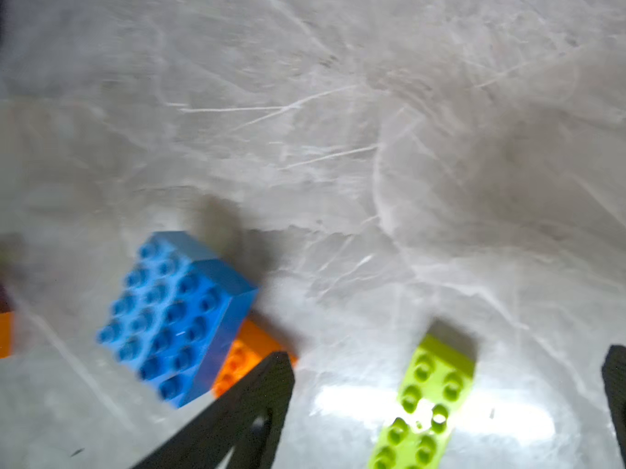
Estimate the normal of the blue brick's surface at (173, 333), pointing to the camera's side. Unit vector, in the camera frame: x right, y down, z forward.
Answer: [-0.55, 0.02, -0.83]
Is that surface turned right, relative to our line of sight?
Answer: No.
